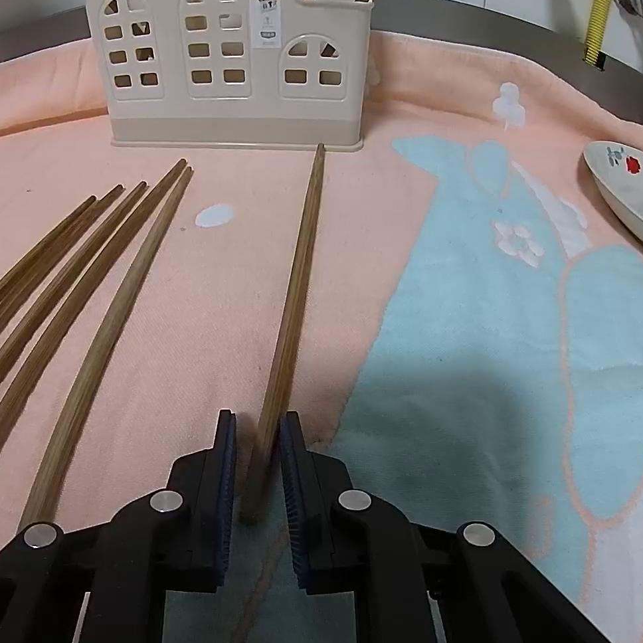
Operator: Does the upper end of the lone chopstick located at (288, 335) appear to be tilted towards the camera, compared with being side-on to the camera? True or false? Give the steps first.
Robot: Ends: upper (323, 145); lower (248, 524)
Axis, lower to upper (right, down, forward): x=0.10, y=-0.74, z=0.67
Result: false
